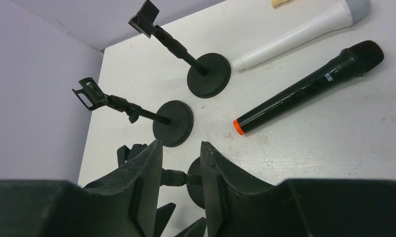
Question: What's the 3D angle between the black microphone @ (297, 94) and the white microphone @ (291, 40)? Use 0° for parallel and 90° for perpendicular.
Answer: 12°.

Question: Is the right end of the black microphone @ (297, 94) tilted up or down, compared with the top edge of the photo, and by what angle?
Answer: Up by 29°.

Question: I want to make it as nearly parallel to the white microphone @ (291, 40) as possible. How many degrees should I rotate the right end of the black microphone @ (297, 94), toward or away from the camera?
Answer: Turn it toward the camera by 5°.

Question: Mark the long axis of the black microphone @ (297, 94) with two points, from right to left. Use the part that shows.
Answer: (380, 48) and (235, 128)

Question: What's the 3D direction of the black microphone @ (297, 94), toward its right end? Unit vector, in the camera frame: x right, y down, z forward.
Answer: [0.76, -0.49, -0.42]

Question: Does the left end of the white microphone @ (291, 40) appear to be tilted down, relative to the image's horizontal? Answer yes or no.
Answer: Yes.

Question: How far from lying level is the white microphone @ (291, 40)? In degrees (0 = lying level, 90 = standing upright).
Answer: 5°.

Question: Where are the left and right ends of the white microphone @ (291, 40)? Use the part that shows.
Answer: (233, 68) and (369, 1)

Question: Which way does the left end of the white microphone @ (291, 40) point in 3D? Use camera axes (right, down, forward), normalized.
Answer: [-0.80, 0.31, 0.51]

